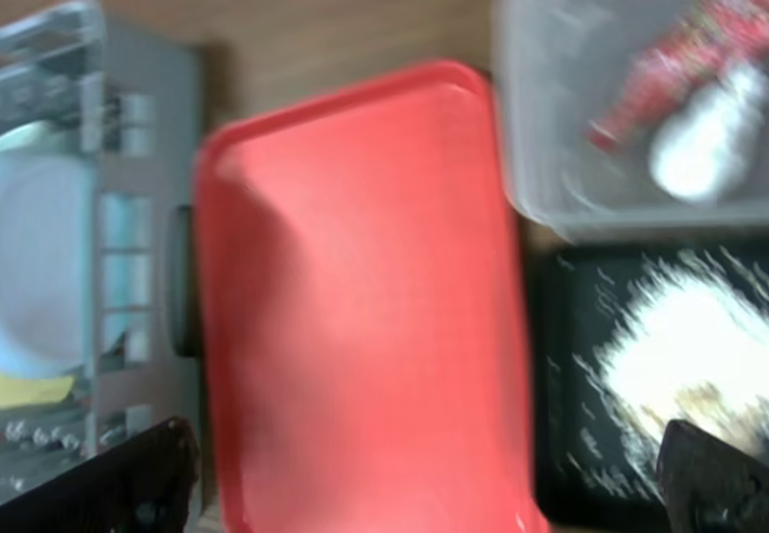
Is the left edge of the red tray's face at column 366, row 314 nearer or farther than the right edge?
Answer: farther
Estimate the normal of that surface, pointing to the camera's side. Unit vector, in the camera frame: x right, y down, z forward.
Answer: (-0.45, -0.03, -0.89)
